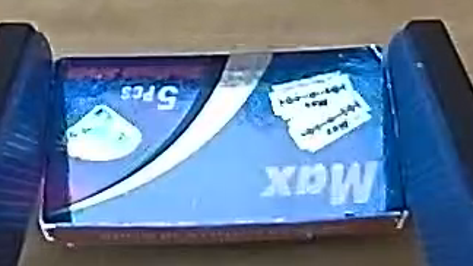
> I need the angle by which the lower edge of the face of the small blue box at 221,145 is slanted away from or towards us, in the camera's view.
towards by 16 degrees
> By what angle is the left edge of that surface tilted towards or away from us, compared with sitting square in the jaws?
0 degrees
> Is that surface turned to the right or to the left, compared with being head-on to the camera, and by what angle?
0 degrees
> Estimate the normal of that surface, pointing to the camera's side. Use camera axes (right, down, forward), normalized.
x=0.02, y=-0.29, z=-0.96
